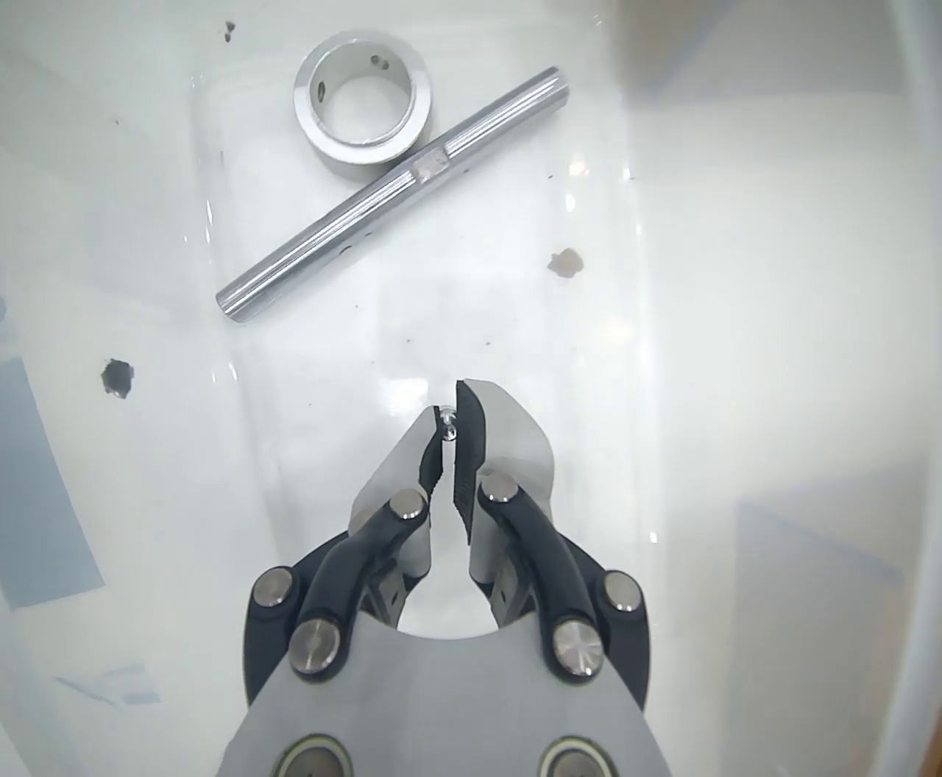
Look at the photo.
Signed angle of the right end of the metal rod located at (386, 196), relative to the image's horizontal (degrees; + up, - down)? 35
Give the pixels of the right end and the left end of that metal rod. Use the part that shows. (564, 76) and (226, 314)
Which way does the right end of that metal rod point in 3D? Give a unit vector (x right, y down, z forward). [0.82, -0.57, -0.03]
